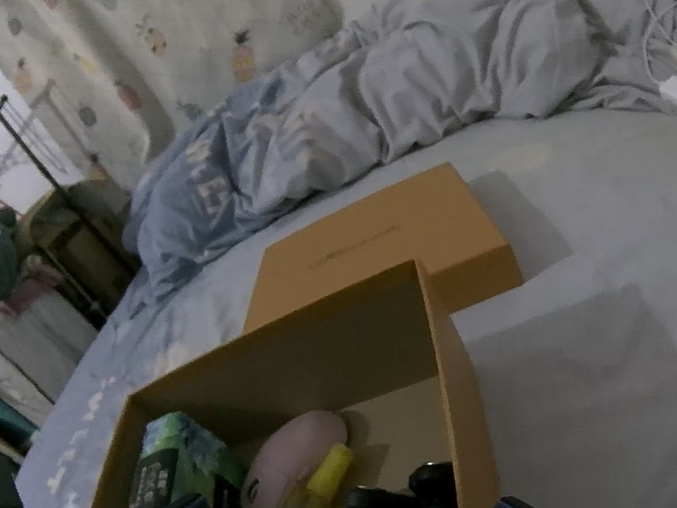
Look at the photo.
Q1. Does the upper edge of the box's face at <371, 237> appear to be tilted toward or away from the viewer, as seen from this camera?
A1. Away.

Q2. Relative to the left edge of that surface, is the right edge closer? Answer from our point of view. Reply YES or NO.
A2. YES

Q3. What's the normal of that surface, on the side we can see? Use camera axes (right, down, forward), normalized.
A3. x=-0.49, y=-0.76, z=-0.42

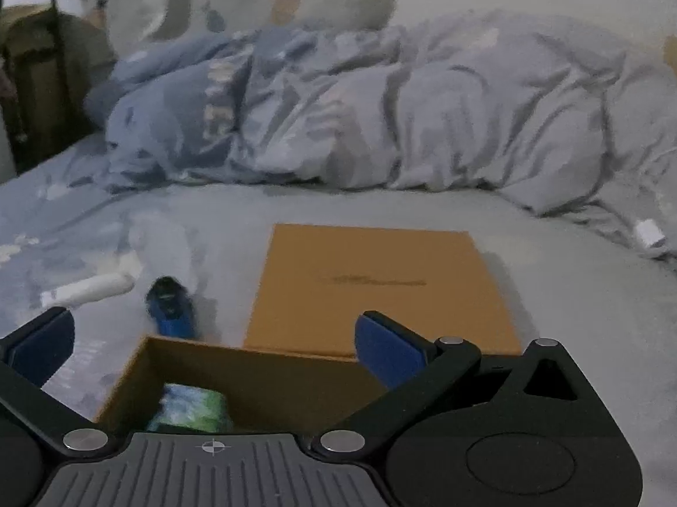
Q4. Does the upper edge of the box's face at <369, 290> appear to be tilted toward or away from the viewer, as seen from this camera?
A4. Away.

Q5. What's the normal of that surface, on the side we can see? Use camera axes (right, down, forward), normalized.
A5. x=0.06, y=-0.84, z=-0.54

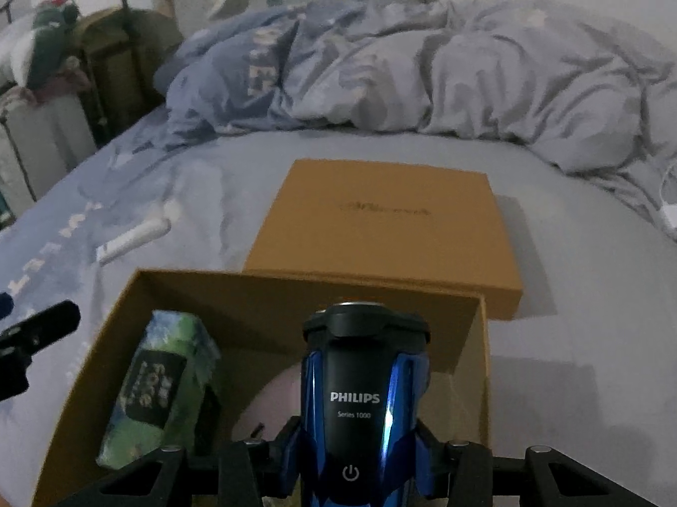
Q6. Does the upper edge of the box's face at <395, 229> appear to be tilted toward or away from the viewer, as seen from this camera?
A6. Away.

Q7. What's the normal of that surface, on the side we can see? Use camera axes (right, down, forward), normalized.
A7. x=-0.05, y=-0.75, z=-0.66

